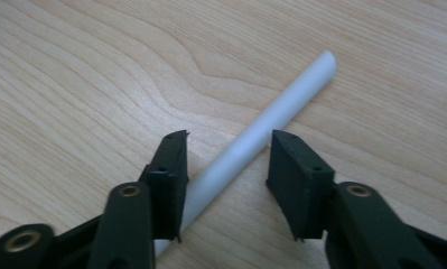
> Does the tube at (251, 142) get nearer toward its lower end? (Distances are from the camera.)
yes
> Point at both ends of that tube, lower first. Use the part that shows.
(173, 221) and (335, 56)
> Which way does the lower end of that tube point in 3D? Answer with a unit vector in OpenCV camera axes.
[-0.70, 0.69, -0.19]
